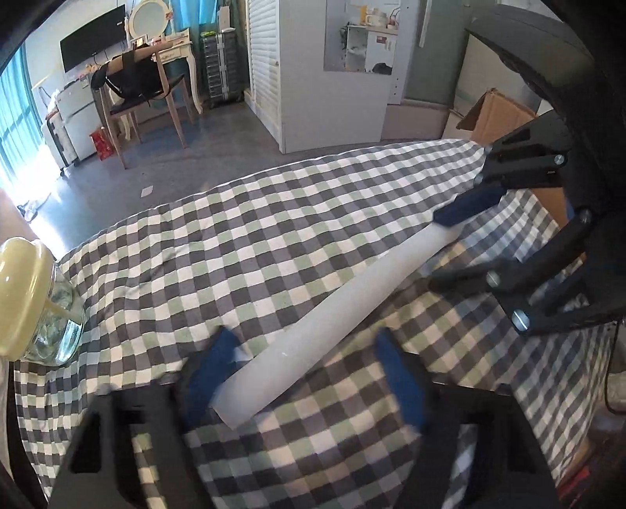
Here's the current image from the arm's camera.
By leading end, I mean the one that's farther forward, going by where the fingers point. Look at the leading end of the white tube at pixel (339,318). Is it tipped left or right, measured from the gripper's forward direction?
Right.
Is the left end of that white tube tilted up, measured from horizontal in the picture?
No.
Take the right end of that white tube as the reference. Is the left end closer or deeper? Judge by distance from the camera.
Closer.
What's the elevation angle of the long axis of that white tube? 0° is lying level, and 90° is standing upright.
0 deg.
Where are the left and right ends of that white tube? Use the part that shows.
(214,410) and (453,211)
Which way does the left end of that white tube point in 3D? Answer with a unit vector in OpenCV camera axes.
x=-0.76, y=0.50, z=-0.42
